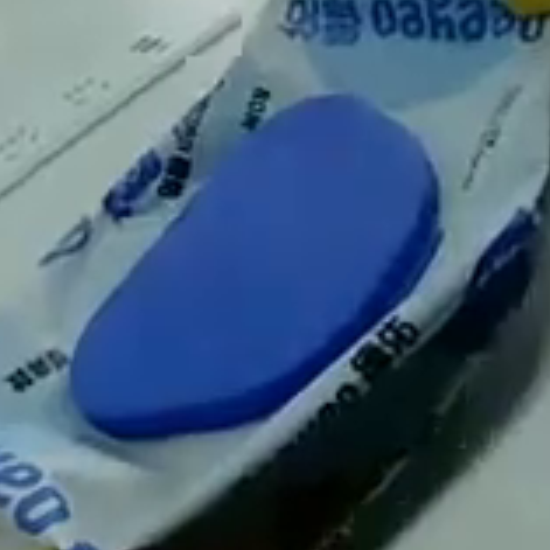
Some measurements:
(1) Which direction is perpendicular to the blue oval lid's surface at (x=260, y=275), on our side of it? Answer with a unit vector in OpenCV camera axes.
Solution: [-0.39, -0.67, -0.63]
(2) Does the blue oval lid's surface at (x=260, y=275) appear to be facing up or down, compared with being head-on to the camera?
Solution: up
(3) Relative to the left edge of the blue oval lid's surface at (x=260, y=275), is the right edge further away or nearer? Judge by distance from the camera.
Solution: nearer
